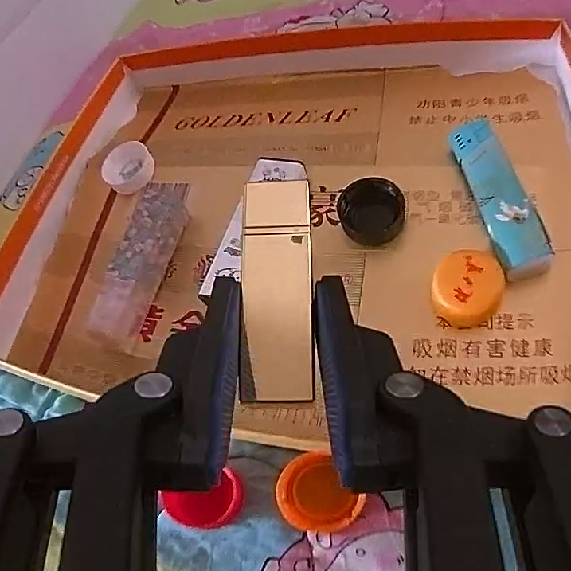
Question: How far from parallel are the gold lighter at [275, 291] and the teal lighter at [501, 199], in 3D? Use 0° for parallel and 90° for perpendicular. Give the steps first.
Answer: Ends: upper [274, 179]; lower [276, 403]
Axis, lower to upper (right, down, forward): (-0.01, -0.95, 0.30)
Other ends: upper [464, 124]; lower [534, 275]
Other axis, lower to upper: (-0.11, -0.87, 0.48)
Result: 13 deg

